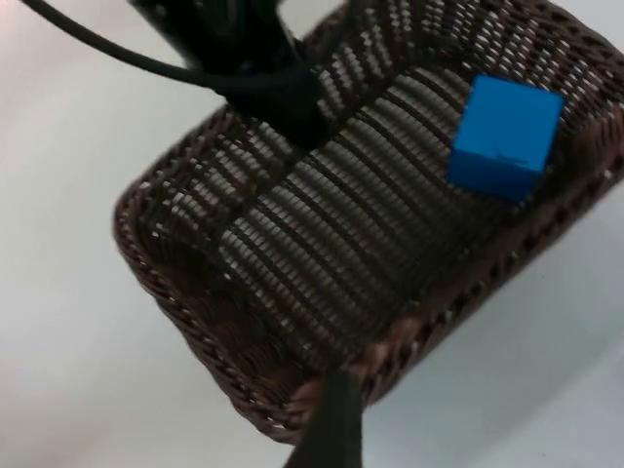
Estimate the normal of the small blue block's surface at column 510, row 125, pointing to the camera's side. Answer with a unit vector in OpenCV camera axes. [-0.19, -0.21, -0.96]
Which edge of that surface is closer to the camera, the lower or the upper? lower
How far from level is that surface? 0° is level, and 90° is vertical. 14°
